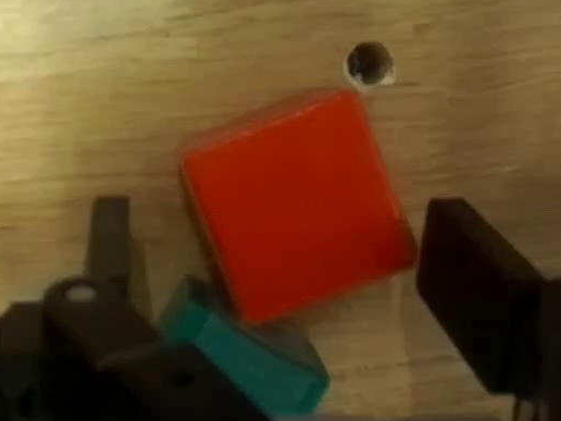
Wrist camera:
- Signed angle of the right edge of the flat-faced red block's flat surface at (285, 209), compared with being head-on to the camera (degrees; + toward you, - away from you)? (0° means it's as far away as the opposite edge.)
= -7
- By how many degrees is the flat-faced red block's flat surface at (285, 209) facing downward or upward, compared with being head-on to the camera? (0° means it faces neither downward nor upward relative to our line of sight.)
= 9 deg downward.
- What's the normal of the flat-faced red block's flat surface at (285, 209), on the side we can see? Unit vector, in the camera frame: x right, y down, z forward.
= x=0.11, y=0.15, z=-0.98
